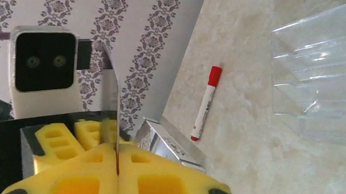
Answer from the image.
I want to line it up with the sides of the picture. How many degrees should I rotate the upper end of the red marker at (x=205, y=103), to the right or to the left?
Turn it left by 18°.
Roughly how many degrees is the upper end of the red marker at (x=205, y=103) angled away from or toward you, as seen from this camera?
0°.
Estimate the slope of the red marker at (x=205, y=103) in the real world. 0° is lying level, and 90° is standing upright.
0°.
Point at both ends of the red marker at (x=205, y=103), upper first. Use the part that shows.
(x=218, y=66) and (x=193, y=141)
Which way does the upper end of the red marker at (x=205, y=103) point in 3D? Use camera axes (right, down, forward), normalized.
(0.32, -0.95, -0.02)
